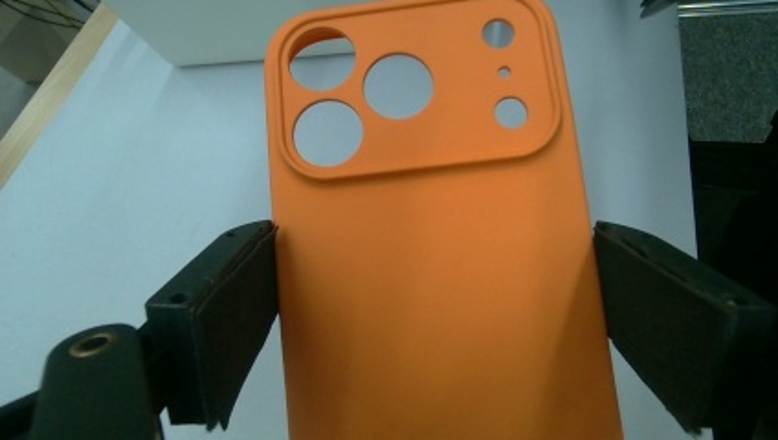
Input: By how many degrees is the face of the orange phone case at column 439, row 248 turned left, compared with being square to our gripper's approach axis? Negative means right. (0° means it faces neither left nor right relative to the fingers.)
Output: 4
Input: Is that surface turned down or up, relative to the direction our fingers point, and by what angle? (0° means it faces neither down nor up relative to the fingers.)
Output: 23 degrees up
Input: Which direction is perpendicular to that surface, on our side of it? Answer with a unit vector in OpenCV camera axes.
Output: (-0.07, -0.09, -0.99)
